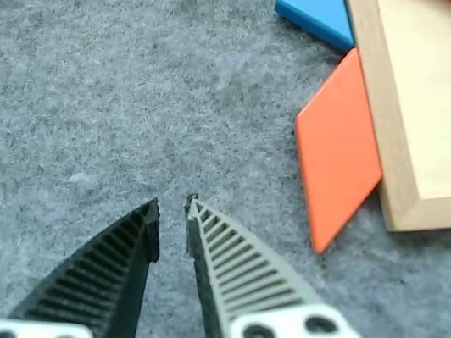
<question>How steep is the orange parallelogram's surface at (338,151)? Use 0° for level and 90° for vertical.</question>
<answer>1°</answer>
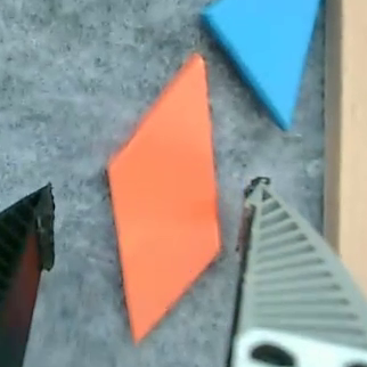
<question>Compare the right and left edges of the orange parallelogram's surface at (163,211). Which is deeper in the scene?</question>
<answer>The right edge</answer>
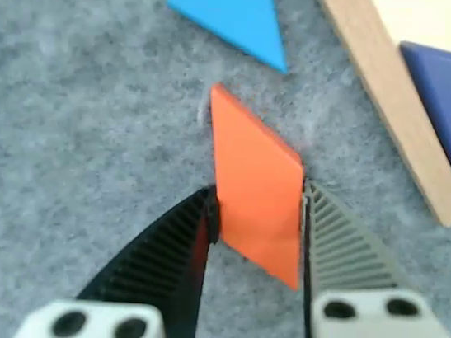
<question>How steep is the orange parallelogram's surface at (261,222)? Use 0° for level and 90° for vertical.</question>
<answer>8°</answer>
